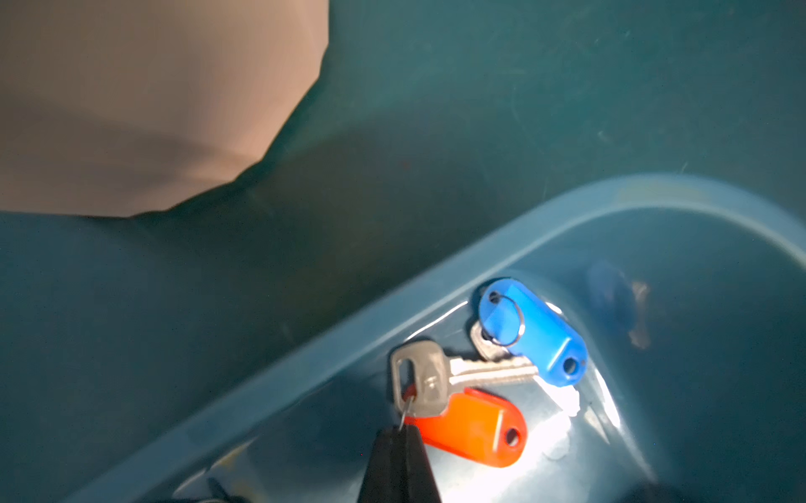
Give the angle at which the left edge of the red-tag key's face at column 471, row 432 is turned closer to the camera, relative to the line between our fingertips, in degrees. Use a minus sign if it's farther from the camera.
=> 2
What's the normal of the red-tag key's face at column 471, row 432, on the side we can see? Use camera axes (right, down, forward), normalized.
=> x=0.06, y=-0.09, z=-0.99
